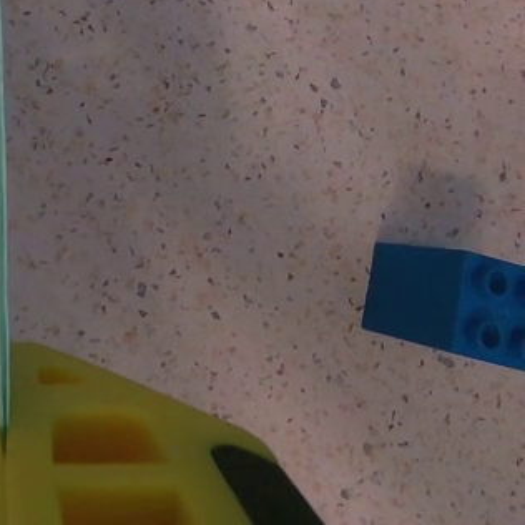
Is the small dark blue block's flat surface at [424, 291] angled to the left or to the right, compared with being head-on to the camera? To the left.
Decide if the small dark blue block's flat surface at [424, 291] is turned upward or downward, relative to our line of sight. Upward.
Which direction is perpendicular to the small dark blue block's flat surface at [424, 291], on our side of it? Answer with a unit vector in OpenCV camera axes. [-0.83, -0.19, -0.53]
